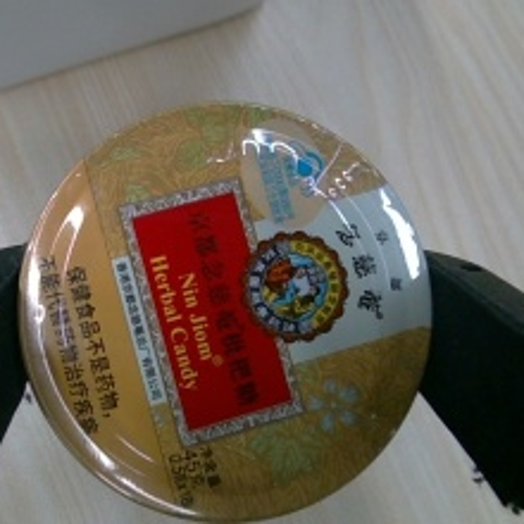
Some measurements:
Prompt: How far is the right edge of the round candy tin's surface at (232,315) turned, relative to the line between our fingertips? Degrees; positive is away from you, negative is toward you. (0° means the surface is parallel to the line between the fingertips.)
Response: 3

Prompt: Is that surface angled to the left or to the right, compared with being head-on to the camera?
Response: right

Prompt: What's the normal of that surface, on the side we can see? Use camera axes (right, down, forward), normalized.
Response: (0.24, -0.03, -0.97)

